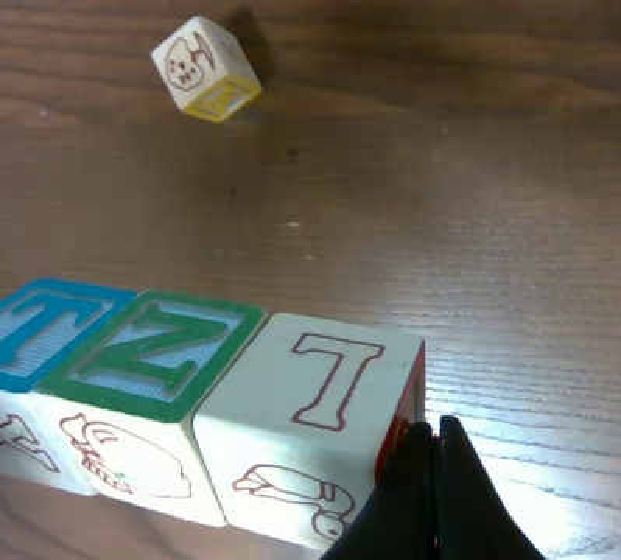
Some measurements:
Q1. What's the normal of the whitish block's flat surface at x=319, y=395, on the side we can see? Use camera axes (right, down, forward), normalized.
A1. [-0.11, -0.79, -0.60]

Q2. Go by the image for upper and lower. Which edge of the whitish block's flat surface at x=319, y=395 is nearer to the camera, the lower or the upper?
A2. The lower edge.

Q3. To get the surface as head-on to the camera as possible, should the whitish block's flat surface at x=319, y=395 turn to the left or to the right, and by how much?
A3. Turn it to the right by 8 degrees.

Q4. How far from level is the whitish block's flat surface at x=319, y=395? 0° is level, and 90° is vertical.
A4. 60 degrees.

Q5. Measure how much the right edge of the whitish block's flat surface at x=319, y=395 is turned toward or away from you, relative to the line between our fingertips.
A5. Away from me by 1 degree.

